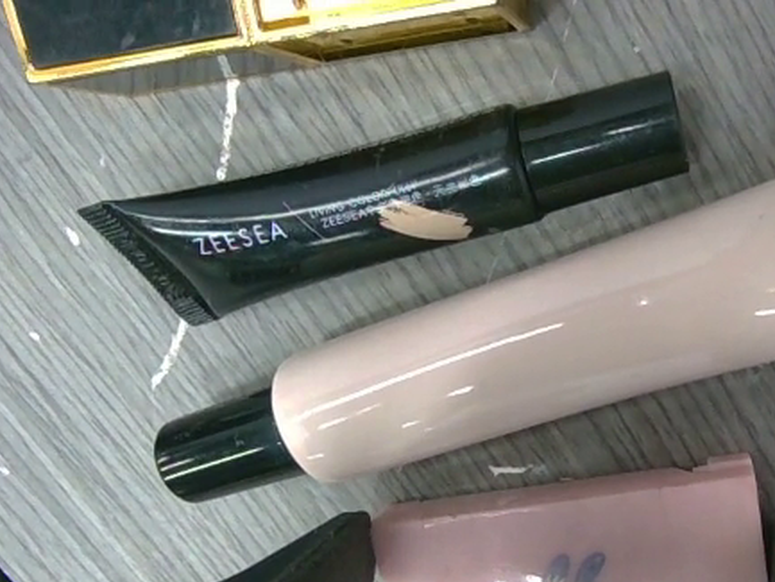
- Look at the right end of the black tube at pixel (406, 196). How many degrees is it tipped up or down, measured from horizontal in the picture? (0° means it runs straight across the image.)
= Up by 16°
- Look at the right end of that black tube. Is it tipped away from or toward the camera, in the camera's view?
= Toward
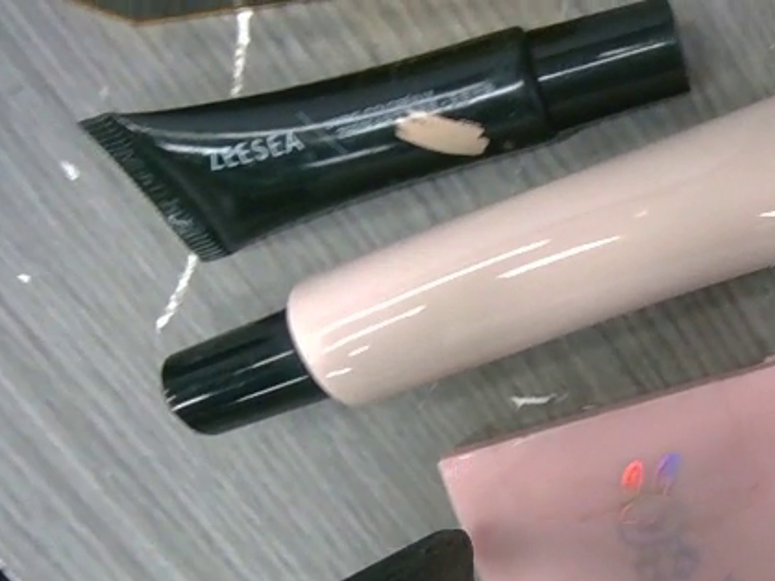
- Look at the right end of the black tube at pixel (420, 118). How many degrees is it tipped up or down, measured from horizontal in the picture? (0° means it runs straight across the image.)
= Up by 17°
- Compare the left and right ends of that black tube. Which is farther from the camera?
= Left
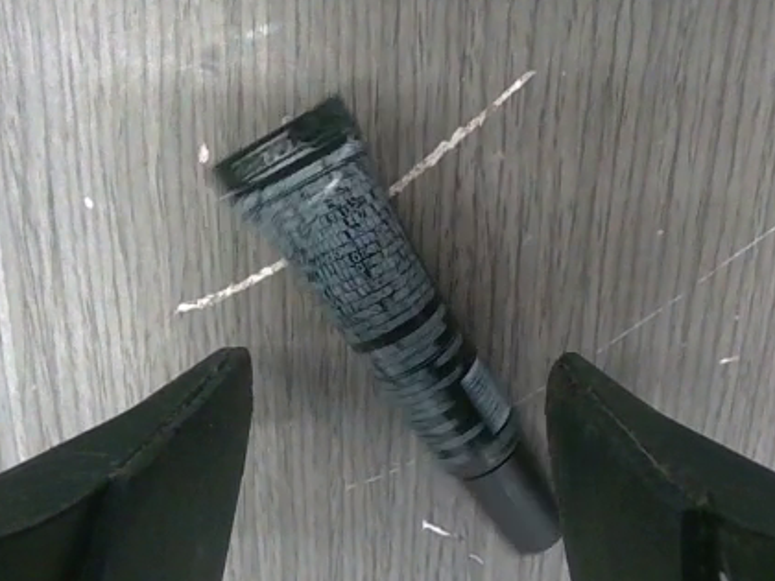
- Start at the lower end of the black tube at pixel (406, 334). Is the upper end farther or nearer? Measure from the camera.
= Nearer
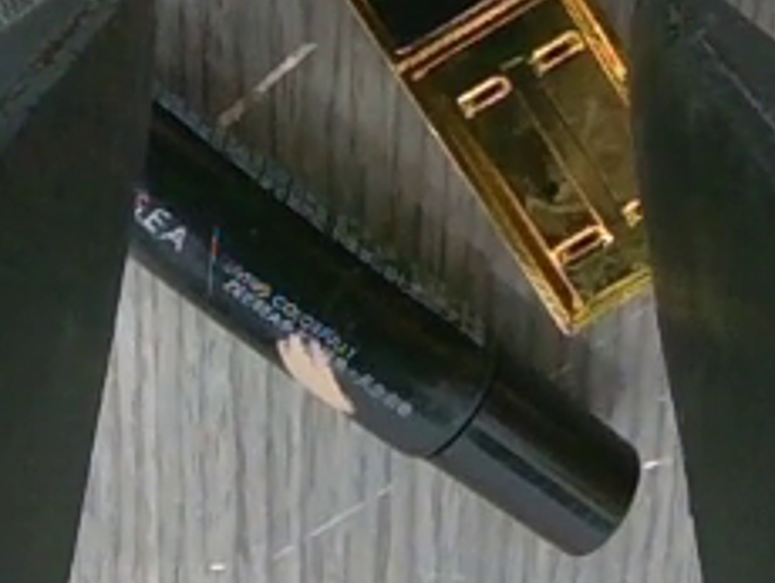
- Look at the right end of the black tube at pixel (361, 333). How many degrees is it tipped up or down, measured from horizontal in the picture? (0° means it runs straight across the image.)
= Down by 37°
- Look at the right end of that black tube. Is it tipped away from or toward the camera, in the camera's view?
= Away
